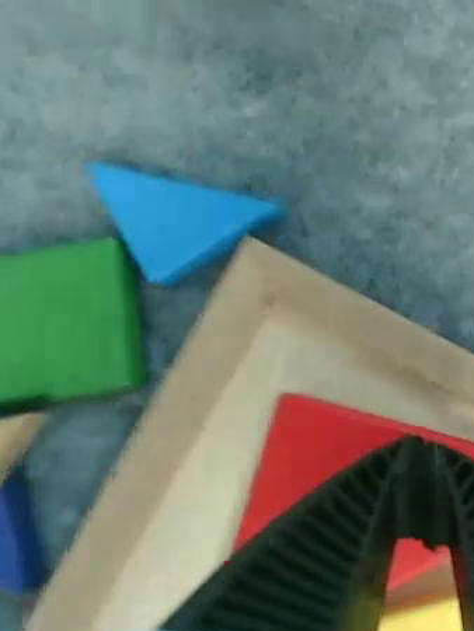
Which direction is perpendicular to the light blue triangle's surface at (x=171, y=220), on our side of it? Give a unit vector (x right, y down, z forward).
[-0.35, -0.15, -0.92]
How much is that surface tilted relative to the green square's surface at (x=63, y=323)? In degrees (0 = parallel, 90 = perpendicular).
2°
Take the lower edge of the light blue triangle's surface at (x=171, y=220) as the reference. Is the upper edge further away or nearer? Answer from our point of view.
Further away
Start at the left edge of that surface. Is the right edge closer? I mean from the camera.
Yes
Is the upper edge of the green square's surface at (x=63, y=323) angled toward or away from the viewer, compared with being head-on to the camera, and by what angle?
Away by 6°
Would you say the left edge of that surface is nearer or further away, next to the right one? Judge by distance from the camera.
Further away
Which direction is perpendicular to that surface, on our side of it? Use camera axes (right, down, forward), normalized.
[-0.34, -0.11, -0.93]
